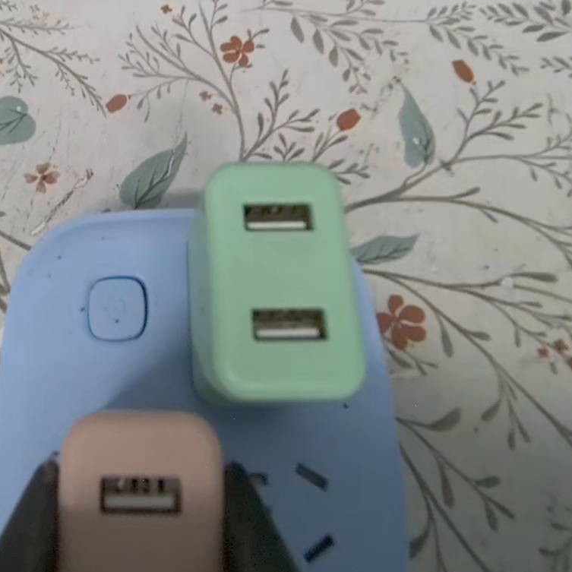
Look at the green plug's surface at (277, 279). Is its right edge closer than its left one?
no
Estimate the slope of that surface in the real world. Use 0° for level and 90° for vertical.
1 degree
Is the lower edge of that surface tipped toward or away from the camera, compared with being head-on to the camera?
toward
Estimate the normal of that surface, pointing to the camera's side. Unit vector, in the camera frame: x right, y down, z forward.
[0.24, -0.22, -0.94]
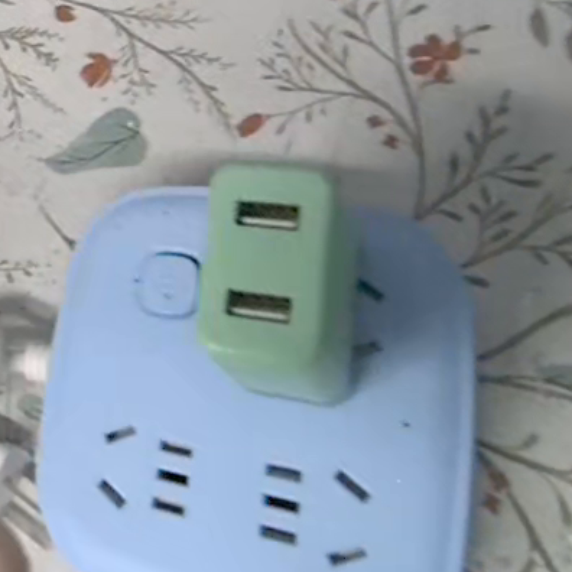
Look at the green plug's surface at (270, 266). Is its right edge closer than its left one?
yes
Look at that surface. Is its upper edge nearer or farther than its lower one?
farther
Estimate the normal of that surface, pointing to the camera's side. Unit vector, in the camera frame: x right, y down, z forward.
[-0.15, -0.23, -0.96]
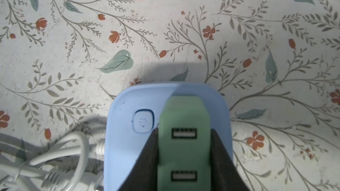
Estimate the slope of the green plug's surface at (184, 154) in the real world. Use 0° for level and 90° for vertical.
1 degree
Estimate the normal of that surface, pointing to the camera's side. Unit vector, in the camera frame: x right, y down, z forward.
[-0.10, 0.16, -0.98]
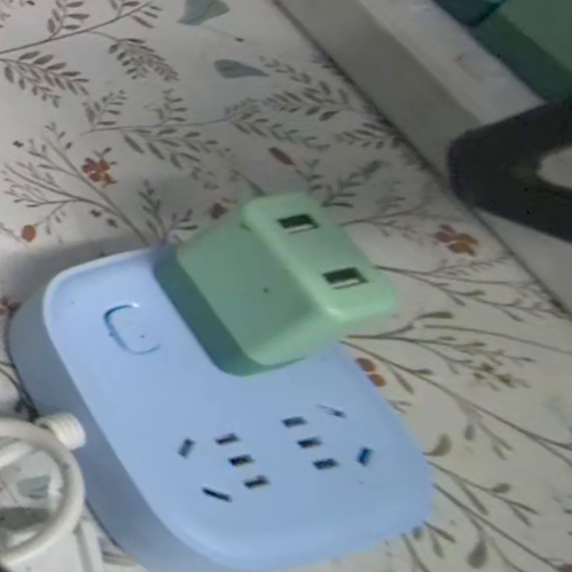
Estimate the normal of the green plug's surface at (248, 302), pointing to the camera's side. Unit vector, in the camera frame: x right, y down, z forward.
[-0.64, 0.24, -0.73]
